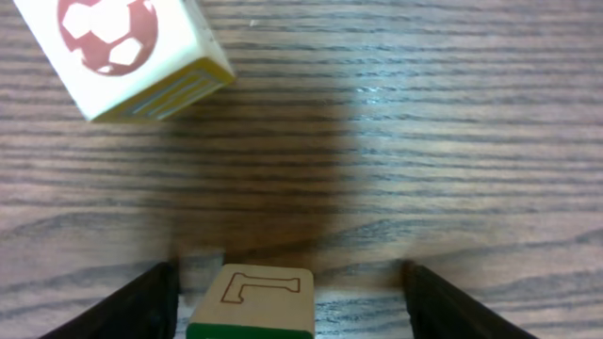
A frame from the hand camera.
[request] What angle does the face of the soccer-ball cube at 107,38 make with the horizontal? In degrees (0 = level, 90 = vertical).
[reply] 1 deg.
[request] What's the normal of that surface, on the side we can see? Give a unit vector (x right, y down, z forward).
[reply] [-0.02, 0.14, -0.99]
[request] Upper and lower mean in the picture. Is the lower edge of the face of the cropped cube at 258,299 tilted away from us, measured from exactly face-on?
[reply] No.
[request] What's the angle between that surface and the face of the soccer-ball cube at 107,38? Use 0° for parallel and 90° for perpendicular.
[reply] 88 deg.
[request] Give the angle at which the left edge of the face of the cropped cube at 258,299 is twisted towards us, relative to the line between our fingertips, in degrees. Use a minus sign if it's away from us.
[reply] 3
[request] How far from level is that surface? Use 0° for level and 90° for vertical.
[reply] 88 deg.
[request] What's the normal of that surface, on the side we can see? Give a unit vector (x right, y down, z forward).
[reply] [0.05, -0.98, -0.17]
